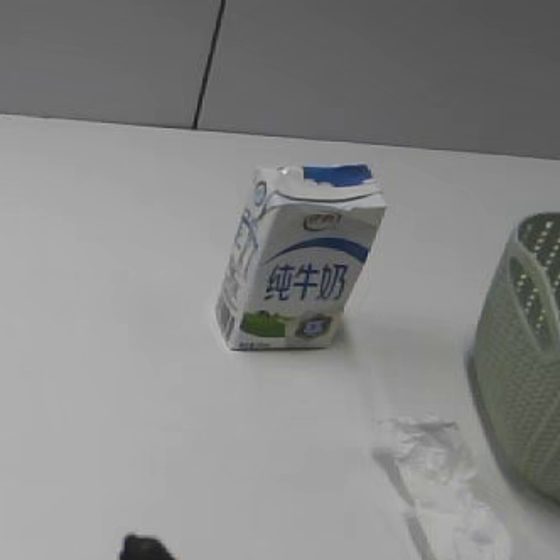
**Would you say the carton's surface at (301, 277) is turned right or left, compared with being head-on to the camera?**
right

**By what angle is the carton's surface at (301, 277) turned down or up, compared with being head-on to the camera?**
down by 41 deg

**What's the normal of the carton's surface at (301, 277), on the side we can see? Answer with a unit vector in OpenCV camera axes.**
x=0.28, y=0.62, z=-0.73

